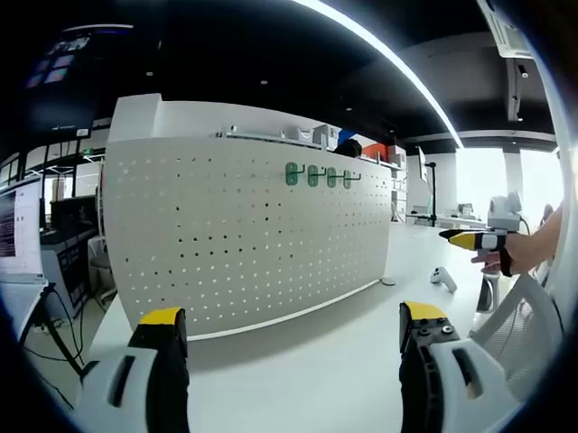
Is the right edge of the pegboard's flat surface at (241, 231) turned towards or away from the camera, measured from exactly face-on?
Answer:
Away.
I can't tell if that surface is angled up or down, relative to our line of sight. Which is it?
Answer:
Down.
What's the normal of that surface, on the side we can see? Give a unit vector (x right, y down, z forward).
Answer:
(0.50, 0.09, -0.86)
